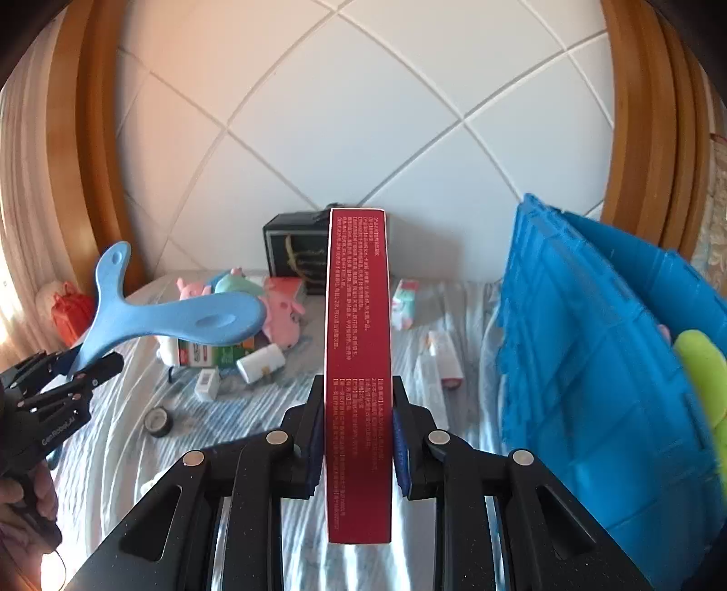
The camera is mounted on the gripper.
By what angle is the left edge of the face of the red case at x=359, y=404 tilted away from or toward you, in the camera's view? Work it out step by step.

Normal (right, down, forward): (0.00, -0.43, -0.90)
Result: 1° away

